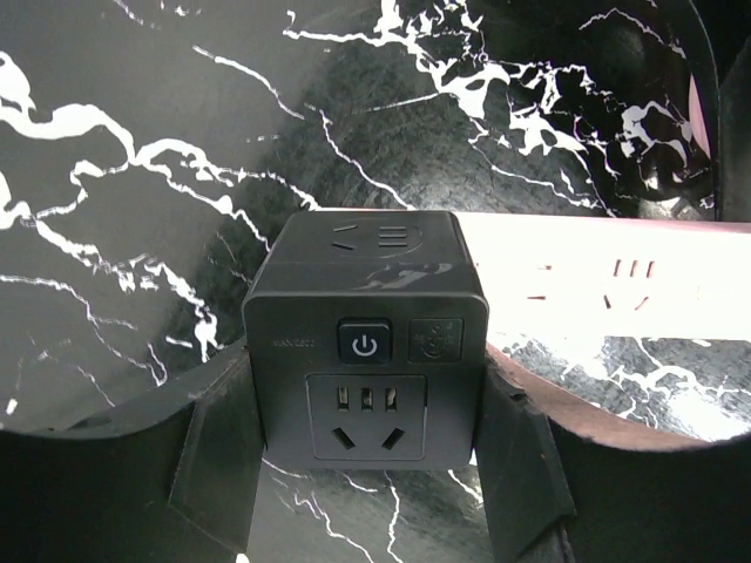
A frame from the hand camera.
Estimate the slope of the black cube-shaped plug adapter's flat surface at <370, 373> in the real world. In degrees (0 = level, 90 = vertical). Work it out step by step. Normal (right, down, forward): x=-0.02, y=0.34, z=-0.94
Up: x=0.13, y=0.06, z=-0.99
Result: 18 deg
